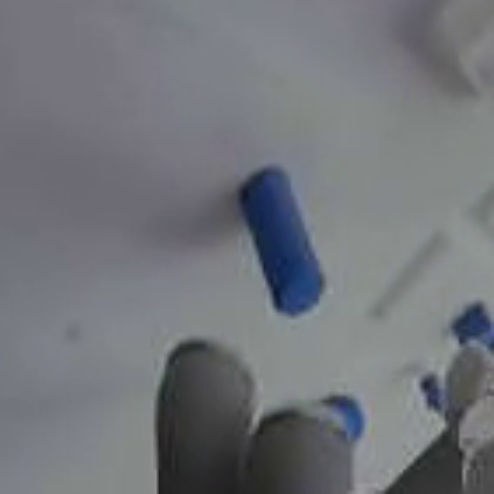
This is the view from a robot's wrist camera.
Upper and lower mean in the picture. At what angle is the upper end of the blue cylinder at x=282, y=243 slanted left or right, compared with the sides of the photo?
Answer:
20° left
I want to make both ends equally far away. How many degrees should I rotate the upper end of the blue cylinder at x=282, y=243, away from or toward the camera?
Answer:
Turn it 44° toward the camera
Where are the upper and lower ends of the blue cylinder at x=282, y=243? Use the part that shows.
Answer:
x=257, y=173 and x=307, y=310
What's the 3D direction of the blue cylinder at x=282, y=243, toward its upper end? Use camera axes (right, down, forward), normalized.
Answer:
[-0.27, -0.66, 0.70]
